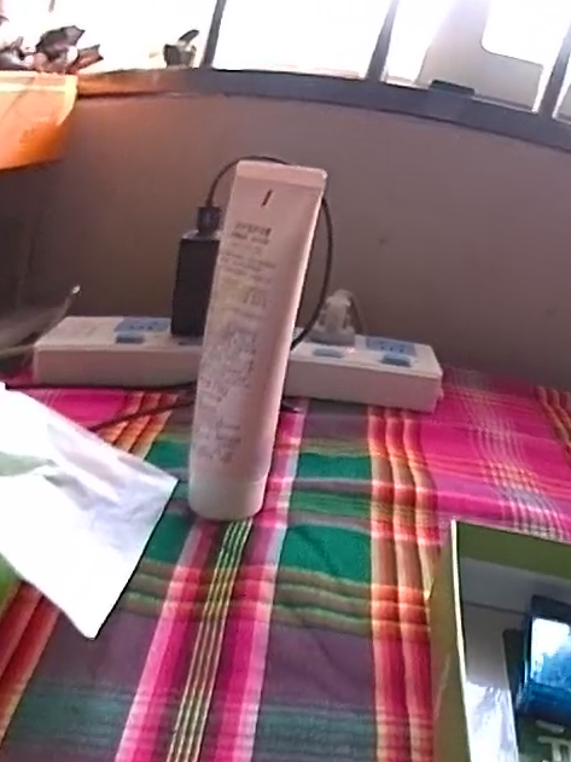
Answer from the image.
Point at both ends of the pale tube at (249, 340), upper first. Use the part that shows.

(288, 164) and (222, 520)

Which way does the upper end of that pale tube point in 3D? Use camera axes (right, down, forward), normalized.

[0.15, -0.95, -0.26]

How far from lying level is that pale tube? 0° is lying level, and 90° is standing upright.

86°.

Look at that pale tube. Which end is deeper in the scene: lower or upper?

Lower.

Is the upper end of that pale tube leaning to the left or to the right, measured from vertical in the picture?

Right.

